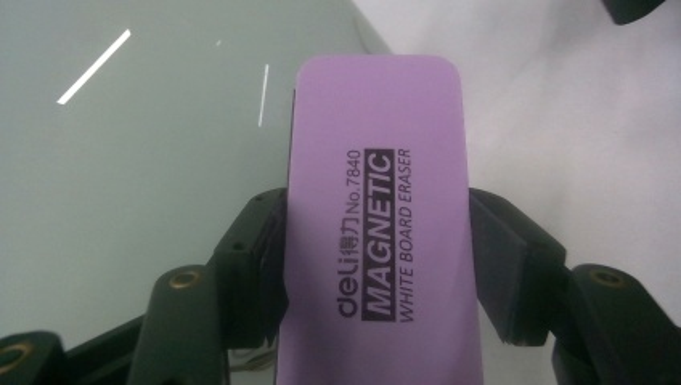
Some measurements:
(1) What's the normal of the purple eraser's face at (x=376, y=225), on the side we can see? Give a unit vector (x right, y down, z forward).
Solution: [-0.01, -0.24, -0.97]
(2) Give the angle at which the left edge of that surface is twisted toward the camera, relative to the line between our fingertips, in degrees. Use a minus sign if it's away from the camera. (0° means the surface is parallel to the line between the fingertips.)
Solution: -1
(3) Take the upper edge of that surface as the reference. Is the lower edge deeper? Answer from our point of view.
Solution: No
